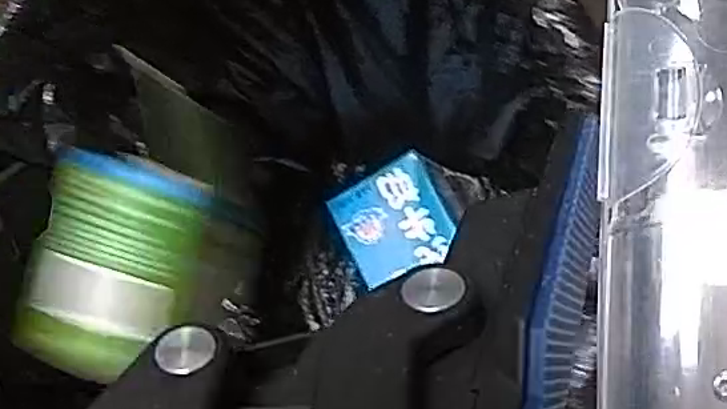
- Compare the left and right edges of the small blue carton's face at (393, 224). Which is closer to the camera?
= the right edge
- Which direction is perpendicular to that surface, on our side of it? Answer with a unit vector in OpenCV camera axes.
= x=-0.36, y=-0.12, z=-0.92
